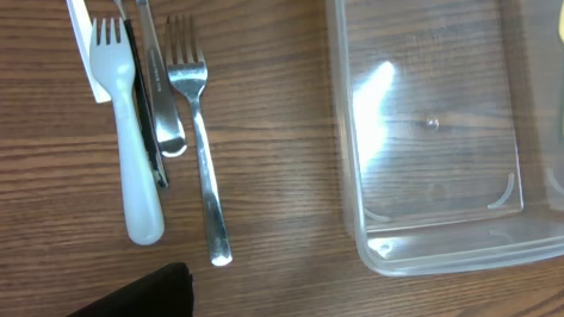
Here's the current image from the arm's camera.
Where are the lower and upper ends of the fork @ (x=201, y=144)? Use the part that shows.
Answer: (x=223, y=265) and (x=179, y=17)
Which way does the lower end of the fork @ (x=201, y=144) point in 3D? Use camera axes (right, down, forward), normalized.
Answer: [0.18, 0.98, -0.06]
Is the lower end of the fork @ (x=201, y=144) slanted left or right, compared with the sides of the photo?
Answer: right
